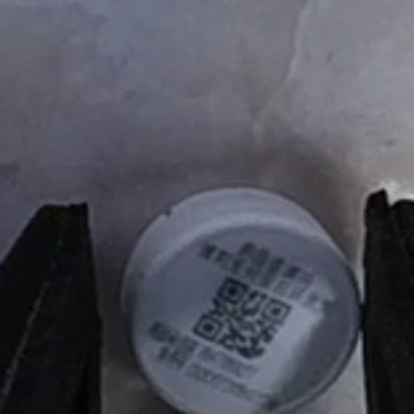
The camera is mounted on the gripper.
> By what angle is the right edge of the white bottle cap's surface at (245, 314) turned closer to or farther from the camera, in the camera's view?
farther by 4°
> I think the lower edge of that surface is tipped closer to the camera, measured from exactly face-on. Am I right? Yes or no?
no
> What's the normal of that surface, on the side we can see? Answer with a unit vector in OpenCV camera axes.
x=0.03, y=0.22, z=-0.98
